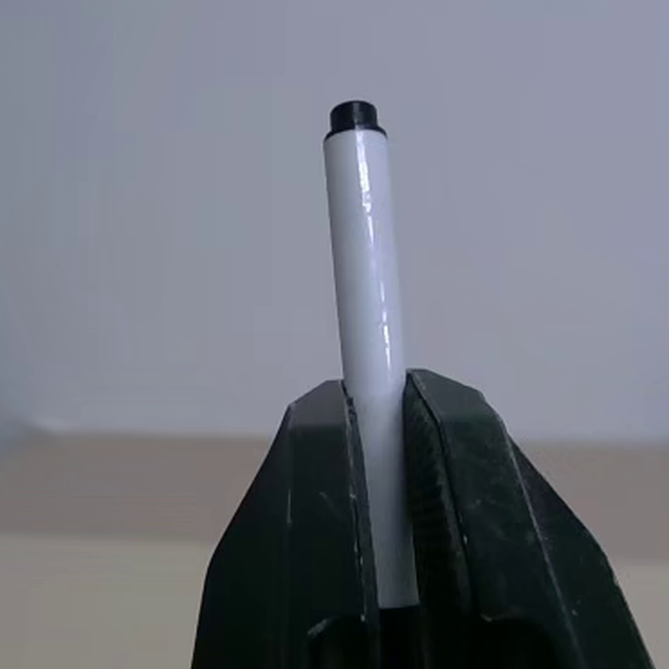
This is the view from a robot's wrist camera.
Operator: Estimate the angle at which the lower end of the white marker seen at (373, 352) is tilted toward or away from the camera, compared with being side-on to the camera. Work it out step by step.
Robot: Ends: lower (397, 607); upper (348, 102)
Axis, upper to lower (right, down, forward): [0.07, 0.94, -0.34]
Result: 21 degrees toward.
